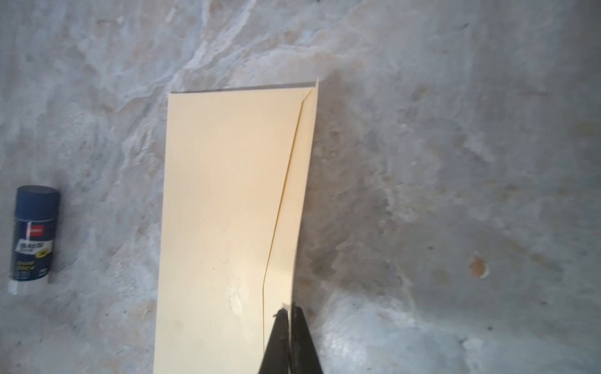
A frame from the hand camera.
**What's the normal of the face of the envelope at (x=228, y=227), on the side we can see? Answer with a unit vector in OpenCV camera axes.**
[-0.29, -0.01, -0.96]

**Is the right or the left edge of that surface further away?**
Left

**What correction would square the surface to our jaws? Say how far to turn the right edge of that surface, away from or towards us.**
Turn it 20 deg away from us

